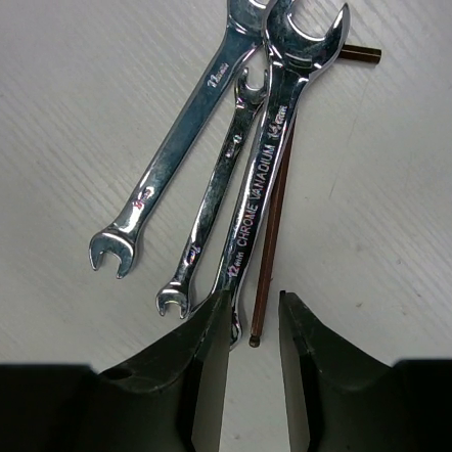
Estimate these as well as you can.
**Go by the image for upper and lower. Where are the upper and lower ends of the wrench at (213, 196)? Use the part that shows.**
(261, 70) and (168, 317)

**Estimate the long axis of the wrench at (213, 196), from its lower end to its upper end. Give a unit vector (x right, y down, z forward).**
(0.35, -0.90, -0.25)

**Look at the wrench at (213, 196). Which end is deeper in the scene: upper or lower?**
lower

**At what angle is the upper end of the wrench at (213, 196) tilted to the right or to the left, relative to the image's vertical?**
right by 21°

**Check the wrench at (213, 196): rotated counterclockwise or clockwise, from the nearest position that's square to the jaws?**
CW

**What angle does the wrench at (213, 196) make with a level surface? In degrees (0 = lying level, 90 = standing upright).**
0°

